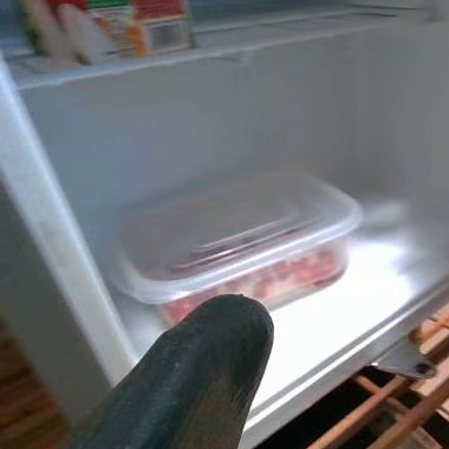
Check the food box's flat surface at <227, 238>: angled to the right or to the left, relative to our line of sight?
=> To the left
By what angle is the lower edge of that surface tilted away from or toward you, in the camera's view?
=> Toward me by 59°
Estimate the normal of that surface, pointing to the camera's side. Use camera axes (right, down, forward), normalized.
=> [-0.16, -0.86, -0.48]
